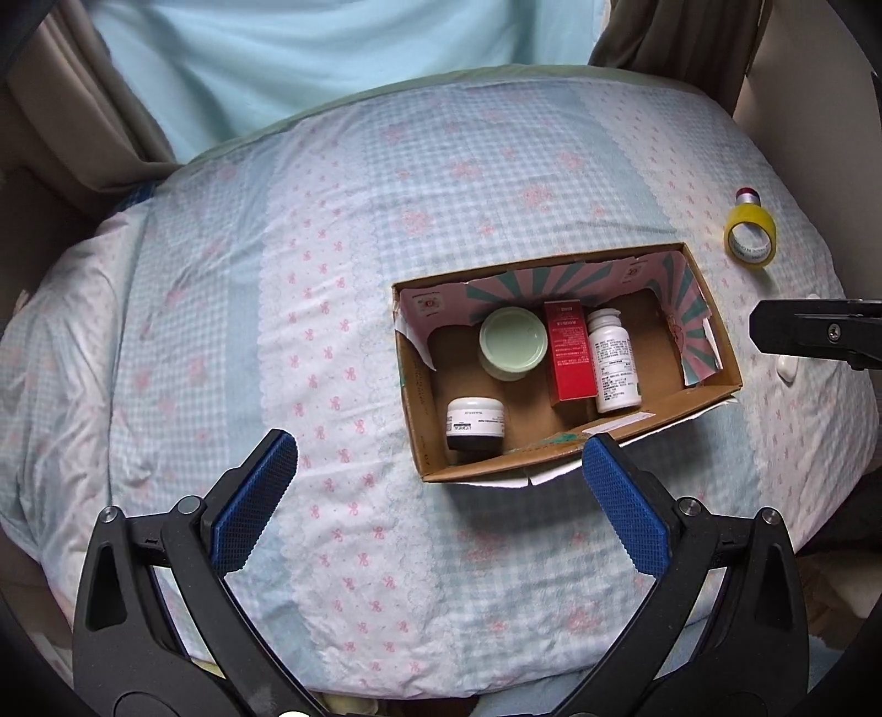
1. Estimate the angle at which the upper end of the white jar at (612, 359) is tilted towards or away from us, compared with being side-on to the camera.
16° away
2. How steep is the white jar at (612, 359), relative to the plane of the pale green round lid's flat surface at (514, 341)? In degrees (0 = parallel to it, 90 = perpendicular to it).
2°
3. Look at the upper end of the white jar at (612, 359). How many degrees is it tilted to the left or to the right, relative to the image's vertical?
9° left
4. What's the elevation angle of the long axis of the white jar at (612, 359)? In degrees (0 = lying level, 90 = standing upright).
3°
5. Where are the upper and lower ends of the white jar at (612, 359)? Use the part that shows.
(603, 308) and (619, 410)
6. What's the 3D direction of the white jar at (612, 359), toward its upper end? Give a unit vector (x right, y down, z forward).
(0.00, -0.95, 0.32)
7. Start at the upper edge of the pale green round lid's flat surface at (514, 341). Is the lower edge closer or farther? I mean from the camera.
closer
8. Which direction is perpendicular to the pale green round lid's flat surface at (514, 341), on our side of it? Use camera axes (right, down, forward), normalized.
(-0.06, -0.28, -0.96)
